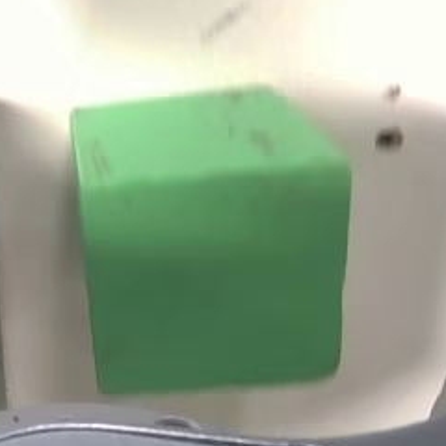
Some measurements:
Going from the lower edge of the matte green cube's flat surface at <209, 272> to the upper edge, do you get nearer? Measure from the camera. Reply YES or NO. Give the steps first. Normal (right, down, forward): (0.21, 0.39, -0.90)
Result: YES
